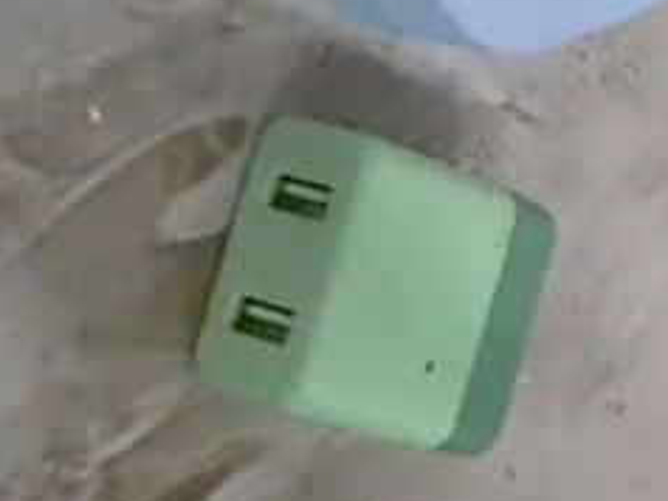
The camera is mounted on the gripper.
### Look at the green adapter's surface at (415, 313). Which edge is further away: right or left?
The right edge.

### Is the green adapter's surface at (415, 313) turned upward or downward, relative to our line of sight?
Downward.

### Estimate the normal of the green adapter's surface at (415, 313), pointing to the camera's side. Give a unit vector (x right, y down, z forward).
[0.62, 0.17, -0.77]

